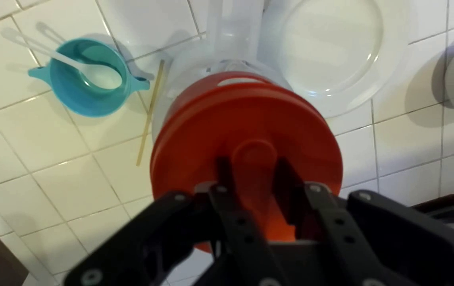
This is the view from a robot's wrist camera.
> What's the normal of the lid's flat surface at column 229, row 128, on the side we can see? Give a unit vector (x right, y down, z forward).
x=0.16, y=0.35, z=-0.92
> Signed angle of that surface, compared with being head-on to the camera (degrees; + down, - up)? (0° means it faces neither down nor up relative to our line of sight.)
18
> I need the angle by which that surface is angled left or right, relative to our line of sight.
10 deg right.
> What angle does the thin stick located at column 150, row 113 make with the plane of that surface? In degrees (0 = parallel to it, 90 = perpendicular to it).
7 deg.
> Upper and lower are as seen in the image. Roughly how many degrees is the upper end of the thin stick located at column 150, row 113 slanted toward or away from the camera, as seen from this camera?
23 deg toward.
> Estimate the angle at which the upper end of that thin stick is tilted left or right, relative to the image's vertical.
14 deg right.
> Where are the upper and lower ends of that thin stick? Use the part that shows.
column 163, row 60 and column 137, row 165
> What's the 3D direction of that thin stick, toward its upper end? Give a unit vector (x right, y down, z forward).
x=0.33, y=-0.86, z=-0.40
